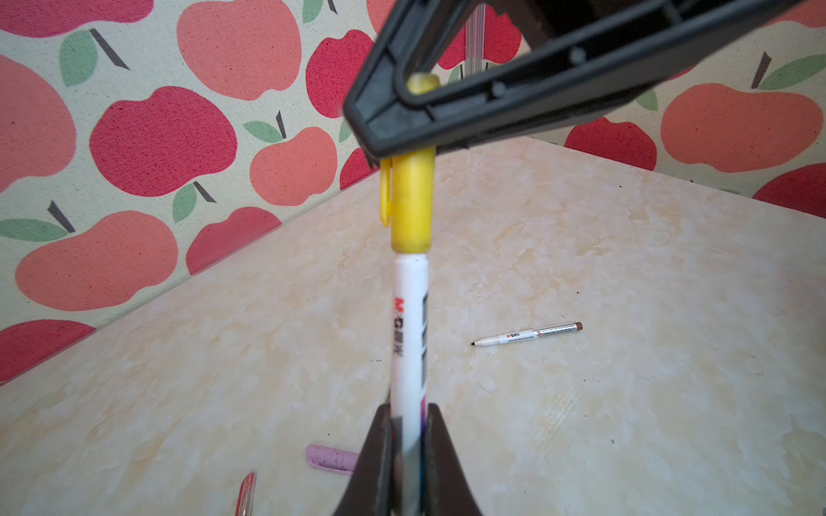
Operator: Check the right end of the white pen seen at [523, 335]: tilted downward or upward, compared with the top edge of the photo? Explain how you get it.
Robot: Ends: right [582, 325]; left [470, 344]
Result: Up.
